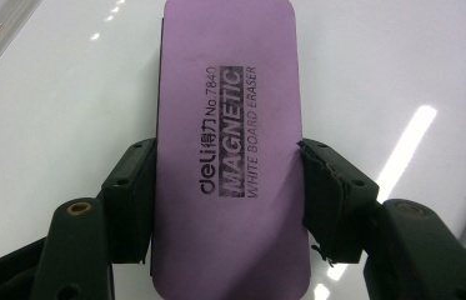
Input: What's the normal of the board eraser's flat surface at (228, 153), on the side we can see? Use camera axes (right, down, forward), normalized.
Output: [0.15, -0.20, -0.97]
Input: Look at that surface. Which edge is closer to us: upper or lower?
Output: lower
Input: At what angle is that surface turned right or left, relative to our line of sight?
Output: 8 degrees right
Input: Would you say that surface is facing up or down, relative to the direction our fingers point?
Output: up
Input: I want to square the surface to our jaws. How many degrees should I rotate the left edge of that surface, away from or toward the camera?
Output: turn it 2 degrees away from the camera
